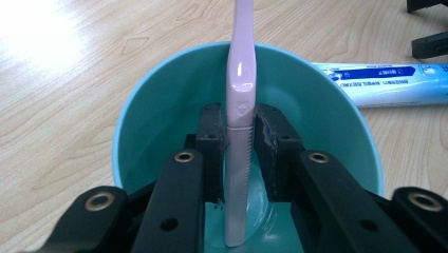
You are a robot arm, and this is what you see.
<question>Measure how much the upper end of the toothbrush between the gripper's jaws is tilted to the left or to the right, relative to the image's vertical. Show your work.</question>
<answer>Ends: upper (245,0); lower (234,246)
Result: 2 degrees right</answer>
